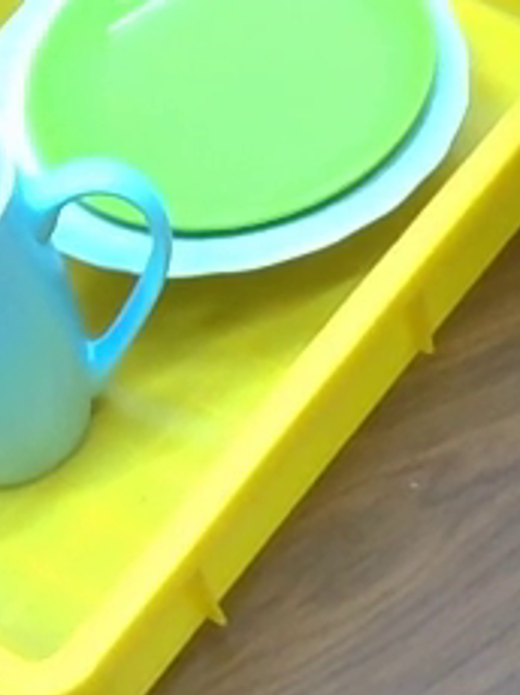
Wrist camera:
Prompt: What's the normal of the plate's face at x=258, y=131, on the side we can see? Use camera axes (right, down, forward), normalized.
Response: x=-0.23, y=-0.61, z=-0.76

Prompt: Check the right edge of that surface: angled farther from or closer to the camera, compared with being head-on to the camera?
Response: Closer.

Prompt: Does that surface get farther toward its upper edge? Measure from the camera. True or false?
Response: True.

